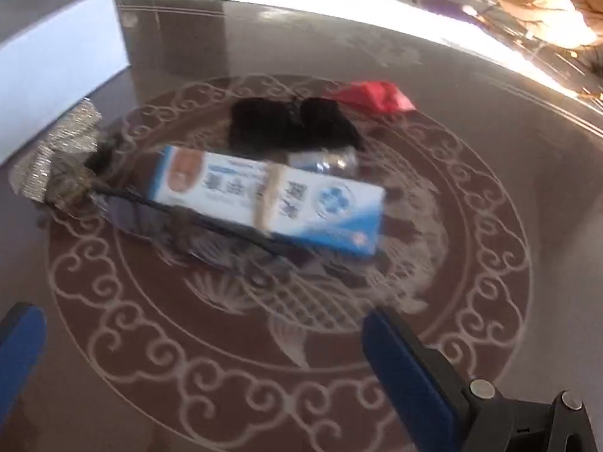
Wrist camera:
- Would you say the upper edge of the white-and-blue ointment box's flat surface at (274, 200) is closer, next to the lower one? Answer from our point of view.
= no
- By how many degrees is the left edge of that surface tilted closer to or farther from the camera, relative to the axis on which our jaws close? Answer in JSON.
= {"direction": "farther", "degrees": 16}
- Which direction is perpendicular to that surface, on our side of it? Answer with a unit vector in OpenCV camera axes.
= (-0.02, -0.29, -0.96)
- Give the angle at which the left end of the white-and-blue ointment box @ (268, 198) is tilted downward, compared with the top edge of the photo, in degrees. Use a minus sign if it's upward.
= -15
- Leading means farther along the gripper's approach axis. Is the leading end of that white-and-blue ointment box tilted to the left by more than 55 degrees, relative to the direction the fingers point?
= yes
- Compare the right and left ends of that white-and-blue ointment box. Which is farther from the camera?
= left
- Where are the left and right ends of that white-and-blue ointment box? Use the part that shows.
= (154, 169) and (381, 227)
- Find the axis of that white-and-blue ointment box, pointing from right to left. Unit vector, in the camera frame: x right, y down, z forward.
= (-0.96, -0.26, 0.09)
